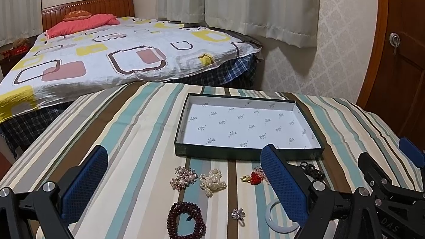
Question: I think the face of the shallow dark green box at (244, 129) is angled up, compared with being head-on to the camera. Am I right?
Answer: Yes.

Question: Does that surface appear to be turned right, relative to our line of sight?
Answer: Yes.

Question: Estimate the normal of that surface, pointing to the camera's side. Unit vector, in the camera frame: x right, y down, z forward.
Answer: x=0.09, y=-0.81, z=-0.58

